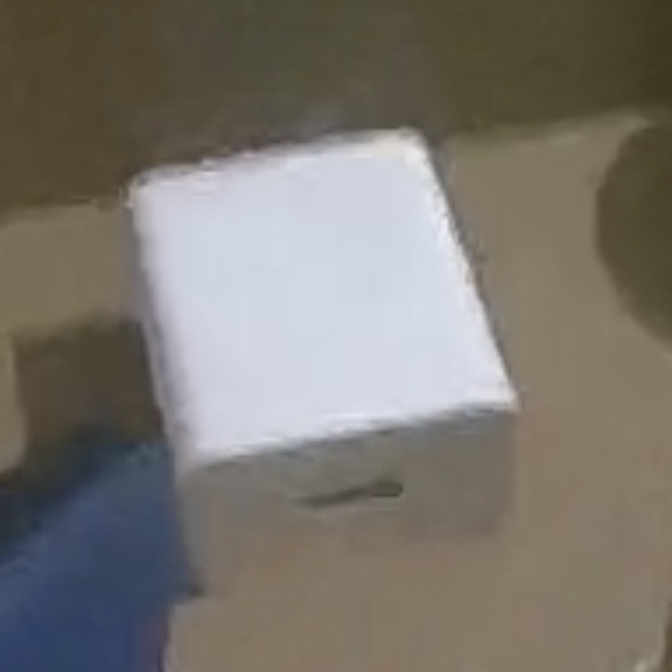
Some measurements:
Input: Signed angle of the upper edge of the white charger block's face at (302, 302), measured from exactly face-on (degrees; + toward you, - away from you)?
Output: -41
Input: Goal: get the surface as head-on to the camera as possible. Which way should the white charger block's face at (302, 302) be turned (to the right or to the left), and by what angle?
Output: 0°
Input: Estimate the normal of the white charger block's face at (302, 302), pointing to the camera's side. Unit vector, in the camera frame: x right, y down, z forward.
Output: x=0.00, y=-0.64, z=-0.77
